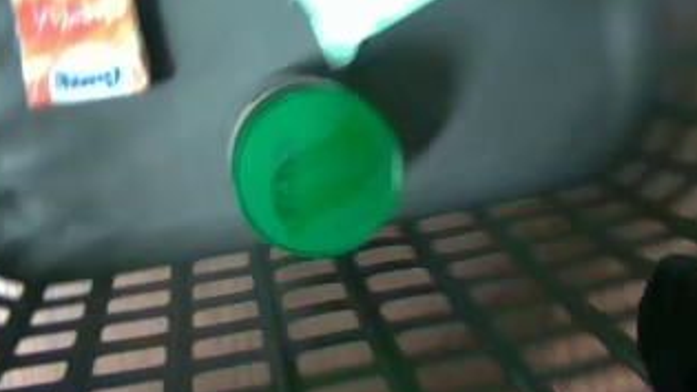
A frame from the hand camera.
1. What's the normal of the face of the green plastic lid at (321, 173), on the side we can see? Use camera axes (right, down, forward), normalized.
[0.19, 0.22, -0.96]
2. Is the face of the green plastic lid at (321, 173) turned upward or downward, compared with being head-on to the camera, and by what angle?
11 degrees down
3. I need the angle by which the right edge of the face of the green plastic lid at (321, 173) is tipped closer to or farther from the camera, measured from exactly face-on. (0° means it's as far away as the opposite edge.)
9 degrees farther
